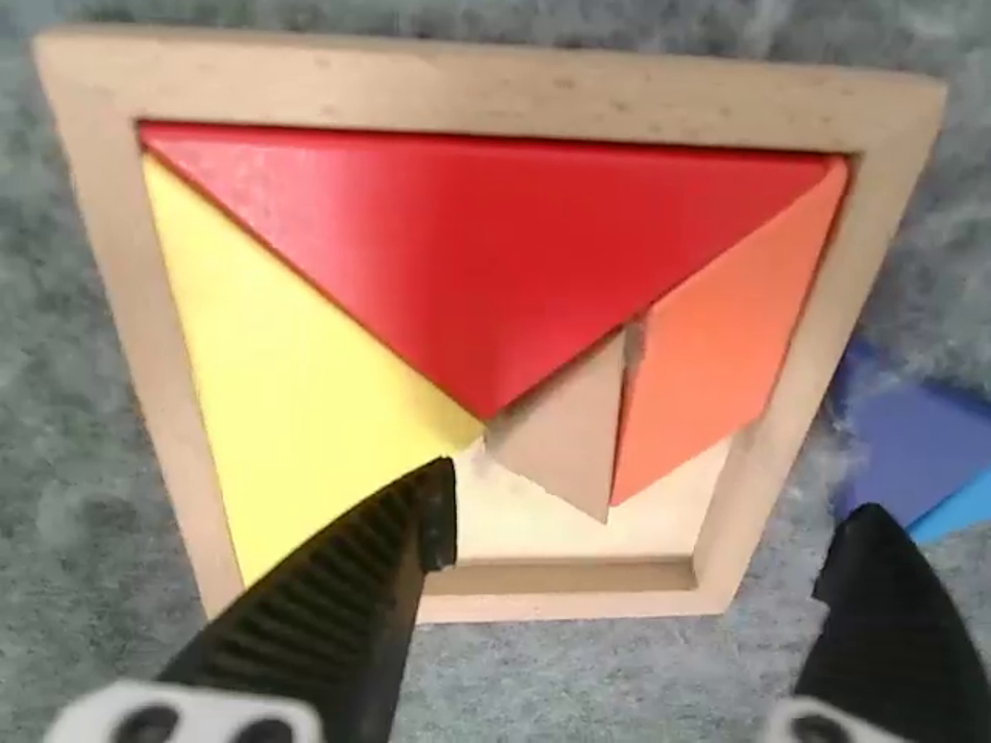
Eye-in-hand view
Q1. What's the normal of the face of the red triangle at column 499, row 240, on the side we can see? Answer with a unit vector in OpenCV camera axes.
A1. x=0.07, y=0.59, z=-0.80

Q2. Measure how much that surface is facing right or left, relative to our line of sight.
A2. 5° right

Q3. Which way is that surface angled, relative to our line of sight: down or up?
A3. down

